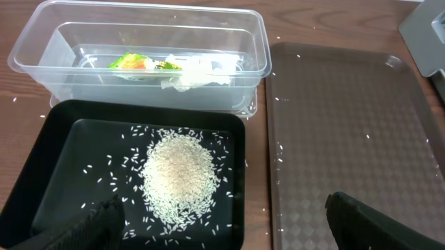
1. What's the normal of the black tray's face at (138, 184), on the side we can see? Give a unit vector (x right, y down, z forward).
(0.08, -0.45, -0.89)
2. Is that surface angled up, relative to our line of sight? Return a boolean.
true
